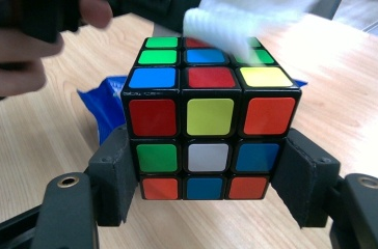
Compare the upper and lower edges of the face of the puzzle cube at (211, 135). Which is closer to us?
upper
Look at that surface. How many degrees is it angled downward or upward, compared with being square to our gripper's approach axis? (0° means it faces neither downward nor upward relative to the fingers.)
down by 14°
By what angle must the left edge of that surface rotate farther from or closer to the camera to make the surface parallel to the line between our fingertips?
0°
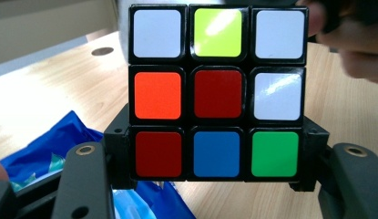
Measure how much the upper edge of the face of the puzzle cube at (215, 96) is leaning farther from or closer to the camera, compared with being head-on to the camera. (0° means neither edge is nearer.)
closer by 3°
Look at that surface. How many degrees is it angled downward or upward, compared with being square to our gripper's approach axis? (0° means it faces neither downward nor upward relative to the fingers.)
up by 11°
